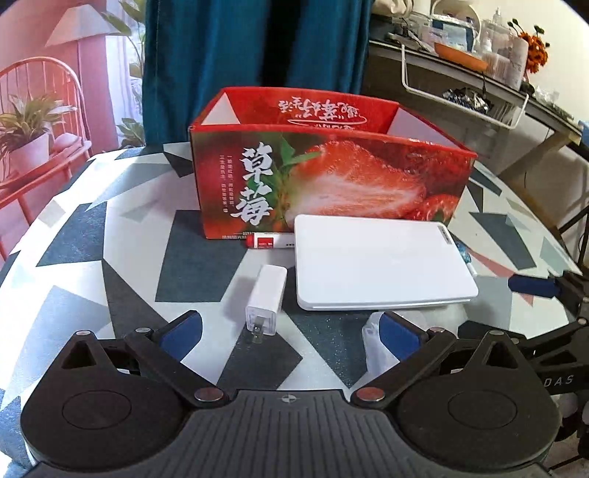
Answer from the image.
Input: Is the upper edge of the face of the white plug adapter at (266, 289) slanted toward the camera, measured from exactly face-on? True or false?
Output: false
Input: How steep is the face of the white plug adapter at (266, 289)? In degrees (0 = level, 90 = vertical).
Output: 1 deg
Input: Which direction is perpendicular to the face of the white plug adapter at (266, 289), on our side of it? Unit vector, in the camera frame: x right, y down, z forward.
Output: [0.10, -0.76, -0.64]
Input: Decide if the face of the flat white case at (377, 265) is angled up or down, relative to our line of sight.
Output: up
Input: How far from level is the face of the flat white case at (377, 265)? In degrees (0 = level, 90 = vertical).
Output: 4 deg
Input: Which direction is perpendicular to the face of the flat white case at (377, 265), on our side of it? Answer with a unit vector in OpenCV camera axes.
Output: [0.06, -0.72, -0.69]
